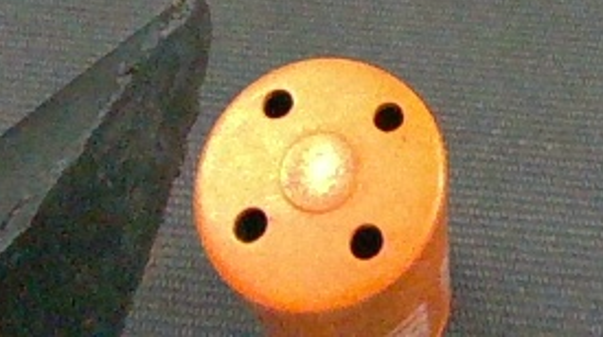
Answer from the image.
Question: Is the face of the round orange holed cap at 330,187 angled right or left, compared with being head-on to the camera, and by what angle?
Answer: 6° left

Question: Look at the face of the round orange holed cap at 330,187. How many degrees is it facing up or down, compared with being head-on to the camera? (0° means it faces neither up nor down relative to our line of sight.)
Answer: 21° up

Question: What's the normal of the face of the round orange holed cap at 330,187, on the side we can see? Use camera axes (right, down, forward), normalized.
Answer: [-0.12, -0.38, -0.92]

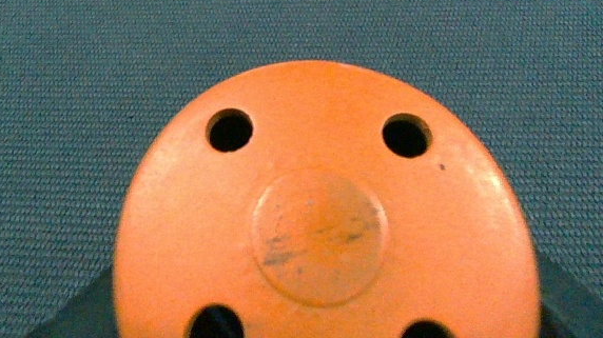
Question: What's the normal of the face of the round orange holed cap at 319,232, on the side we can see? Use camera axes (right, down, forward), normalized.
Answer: [0.03, -0.16, -0.99]

